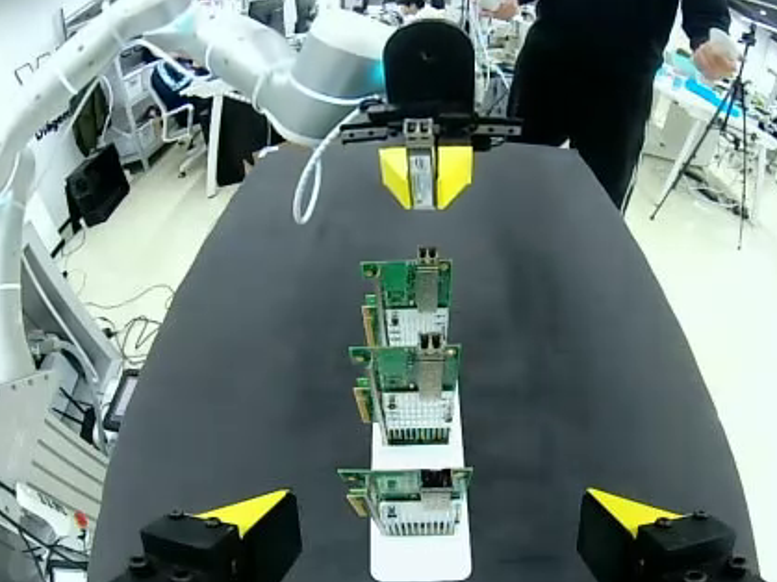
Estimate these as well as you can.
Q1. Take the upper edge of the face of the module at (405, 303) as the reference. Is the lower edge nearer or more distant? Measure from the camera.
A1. more distant

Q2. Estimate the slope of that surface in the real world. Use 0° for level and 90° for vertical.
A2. 87 degrees

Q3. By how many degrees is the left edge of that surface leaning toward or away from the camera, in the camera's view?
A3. 6 degrees away

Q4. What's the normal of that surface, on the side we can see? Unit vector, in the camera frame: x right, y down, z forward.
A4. (-0.10, 0.66, -0.74)

